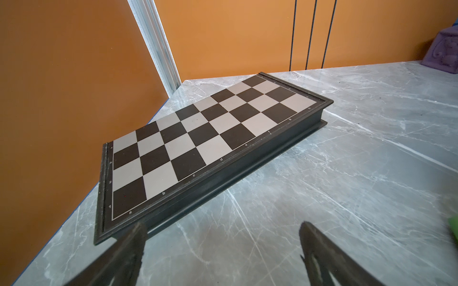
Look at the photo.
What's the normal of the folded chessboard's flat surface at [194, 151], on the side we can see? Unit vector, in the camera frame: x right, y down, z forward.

x=-0.17, y=-0.72, z=-0.68

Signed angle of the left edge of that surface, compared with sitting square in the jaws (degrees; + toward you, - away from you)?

-10

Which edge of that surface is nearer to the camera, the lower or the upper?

the lower edge

